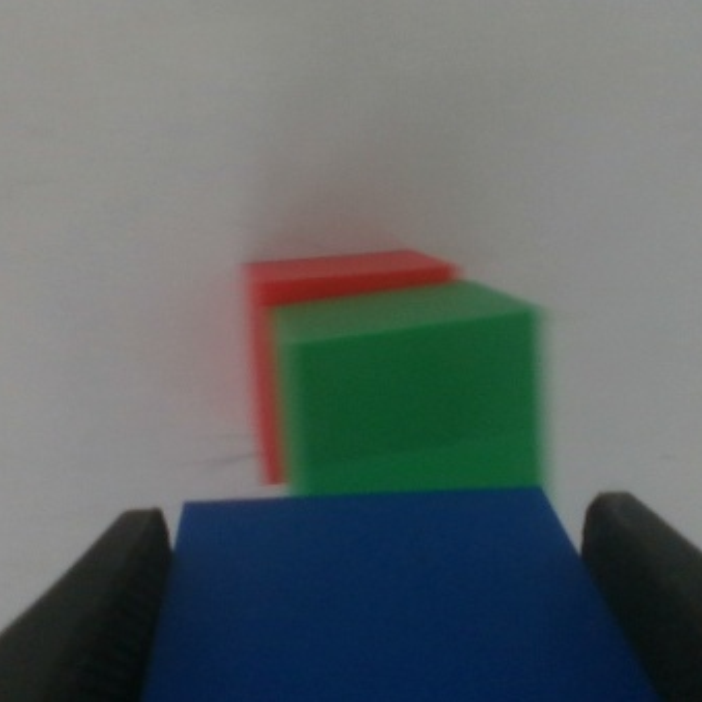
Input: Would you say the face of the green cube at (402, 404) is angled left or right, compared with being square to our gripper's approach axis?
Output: Right.
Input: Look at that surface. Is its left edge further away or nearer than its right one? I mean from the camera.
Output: Nearer.
